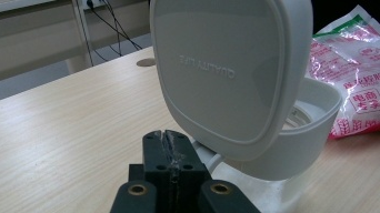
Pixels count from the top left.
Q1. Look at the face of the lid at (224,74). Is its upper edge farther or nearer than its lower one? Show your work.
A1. Normal (right, down, forward): (-0.71, 0.39, -0.58)
Result: nearer

